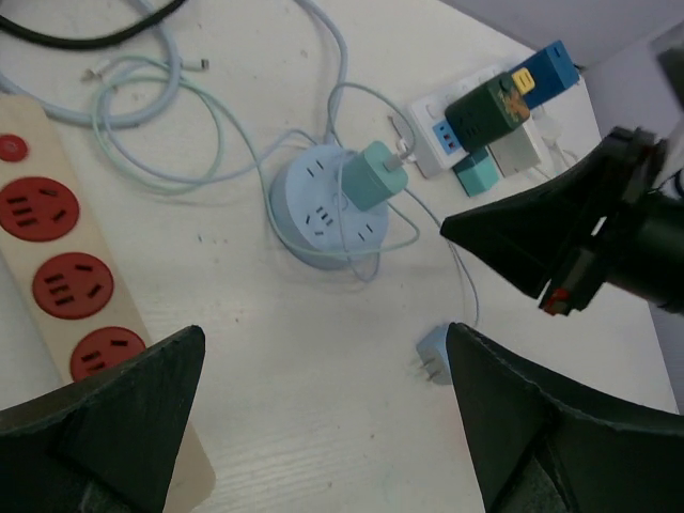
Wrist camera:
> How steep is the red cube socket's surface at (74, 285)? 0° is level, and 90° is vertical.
3 degrees
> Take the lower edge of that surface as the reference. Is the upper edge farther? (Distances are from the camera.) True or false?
true
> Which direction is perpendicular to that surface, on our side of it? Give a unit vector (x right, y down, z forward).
x=0.58, y=-0.26, z=-0.77
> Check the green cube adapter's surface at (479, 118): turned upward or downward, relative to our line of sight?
down
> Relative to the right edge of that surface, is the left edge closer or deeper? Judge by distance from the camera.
deeper
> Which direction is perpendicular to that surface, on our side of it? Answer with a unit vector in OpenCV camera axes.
x=-0.62, y=0.50, z=-0.61
